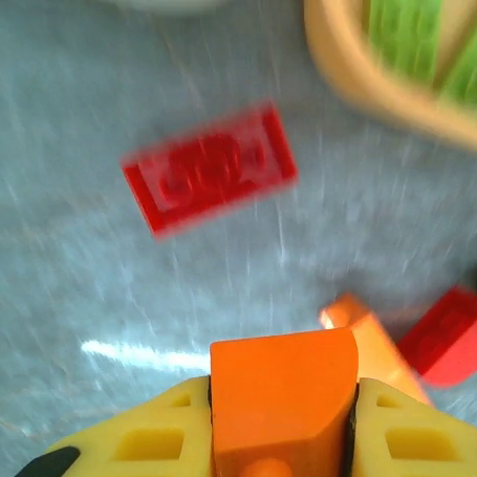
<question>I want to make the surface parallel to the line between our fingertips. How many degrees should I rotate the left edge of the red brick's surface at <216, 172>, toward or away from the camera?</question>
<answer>Turn it 11° away from the camera</answer>
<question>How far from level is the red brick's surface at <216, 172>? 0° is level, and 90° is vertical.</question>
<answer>1°</answer>
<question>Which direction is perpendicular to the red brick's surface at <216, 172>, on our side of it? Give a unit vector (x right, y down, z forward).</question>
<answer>(0.07, 0.20, -0.98)</answer>
